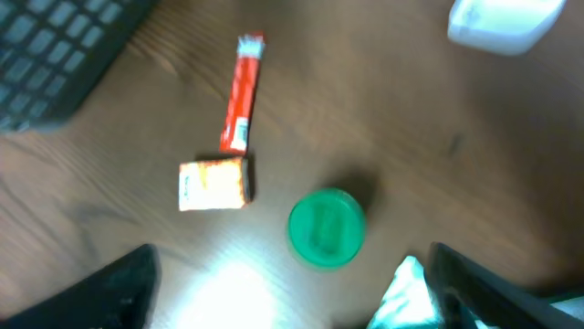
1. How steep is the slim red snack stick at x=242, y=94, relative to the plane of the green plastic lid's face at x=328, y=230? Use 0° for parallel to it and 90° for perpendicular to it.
0 degrees
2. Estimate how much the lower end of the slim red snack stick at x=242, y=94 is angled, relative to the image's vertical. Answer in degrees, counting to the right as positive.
-11
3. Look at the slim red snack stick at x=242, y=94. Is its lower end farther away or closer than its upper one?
Closer
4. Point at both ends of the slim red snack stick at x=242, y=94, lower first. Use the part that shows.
x=231, y=153 and x=254, y=31
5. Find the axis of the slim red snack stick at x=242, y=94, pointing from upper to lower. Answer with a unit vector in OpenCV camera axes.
(-0.15, 0.98, -0.16)
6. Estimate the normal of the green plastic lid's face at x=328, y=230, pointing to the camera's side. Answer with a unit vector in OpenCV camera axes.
(-0.15, -0.19, -0.97)
